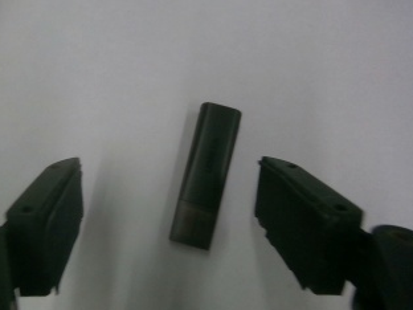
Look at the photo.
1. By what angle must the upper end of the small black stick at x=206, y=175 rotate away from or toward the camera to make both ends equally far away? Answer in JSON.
{"turn": "toward", "degrees": 19}
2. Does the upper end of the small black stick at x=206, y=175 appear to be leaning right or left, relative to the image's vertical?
Right.
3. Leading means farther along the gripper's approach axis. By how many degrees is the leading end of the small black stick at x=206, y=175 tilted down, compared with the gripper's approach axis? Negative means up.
-55
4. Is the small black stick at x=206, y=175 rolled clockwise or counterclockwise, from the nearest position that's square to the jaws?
Clockwise.
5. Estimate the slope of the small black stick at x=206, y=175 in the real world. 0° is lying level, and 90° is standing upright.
0°.
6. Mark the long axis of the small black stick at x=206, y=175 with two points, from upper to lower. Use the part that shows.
x=224, y=106 and x=187, y=245
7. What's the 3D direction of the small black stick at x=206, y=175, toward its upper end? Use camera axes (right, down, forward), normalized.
[0.24, -0.90, 0.36]
